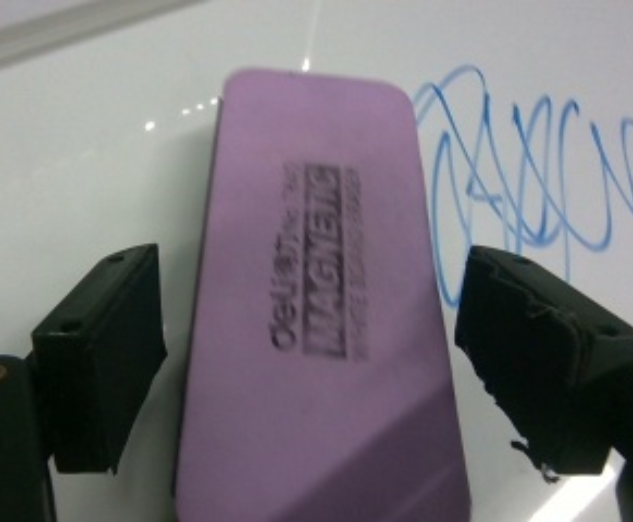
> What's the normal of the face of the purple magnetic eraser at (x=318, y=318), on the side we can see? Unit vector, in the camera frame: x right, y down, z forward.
x=0.18, y=-0.45, z=-0.87
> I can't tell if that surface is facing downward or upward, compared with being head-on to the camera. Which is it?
Upward.
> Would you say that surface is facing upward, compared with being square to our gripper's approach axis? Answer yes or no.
Yes.
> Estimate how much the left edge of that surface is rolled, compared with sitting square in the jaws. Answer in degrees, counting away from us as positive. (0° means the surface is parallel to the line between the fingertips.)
-5
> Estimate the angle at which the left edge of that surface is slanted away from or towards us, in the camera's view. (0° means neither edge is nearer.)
11° towards us.
